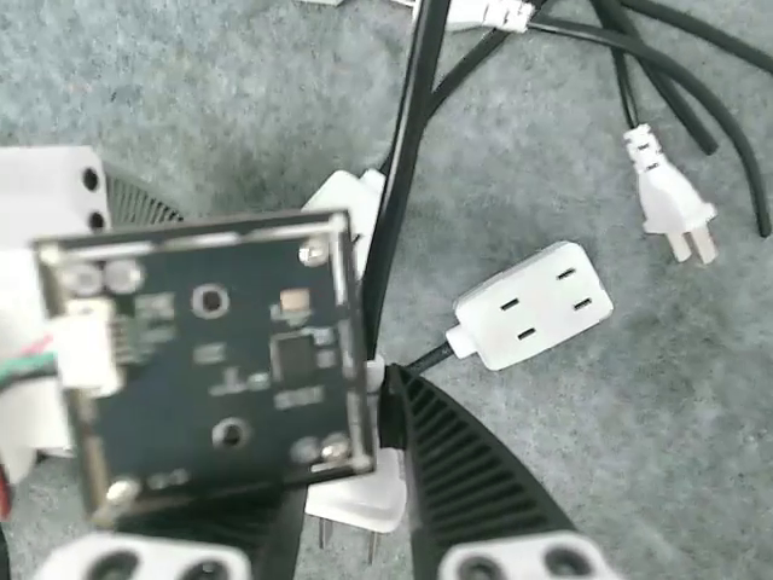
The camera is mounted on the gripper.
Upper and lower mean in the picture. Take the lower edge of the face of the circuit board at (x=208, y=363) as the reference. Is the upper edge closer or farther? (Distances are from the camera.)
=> Closer
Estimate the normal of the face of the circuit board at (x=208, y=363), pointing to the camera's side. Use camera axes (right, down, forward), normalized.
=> (0.25, 0.12, -0.96)
